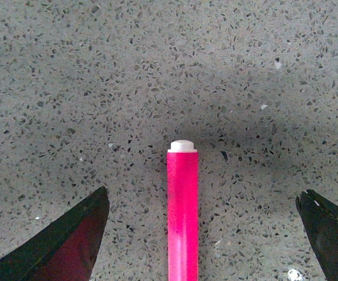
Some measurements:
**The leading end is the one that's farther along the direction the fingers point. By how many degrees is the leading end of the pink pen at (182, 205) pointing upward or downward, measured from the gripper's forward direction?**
upward by 62 deg

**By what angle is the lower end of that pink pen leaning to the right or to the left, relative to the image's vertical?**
0 deg

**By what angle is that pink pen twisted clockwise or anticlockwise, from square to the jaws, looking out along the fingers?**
anticlockwise by 1 deg

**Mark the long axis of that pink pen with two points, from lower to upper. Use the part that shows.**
(181, 280) and (183, 140)

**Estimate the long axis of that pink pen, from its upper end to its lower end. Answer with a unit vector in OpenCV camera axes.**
x=-0.01, y=1.00, z=0.03

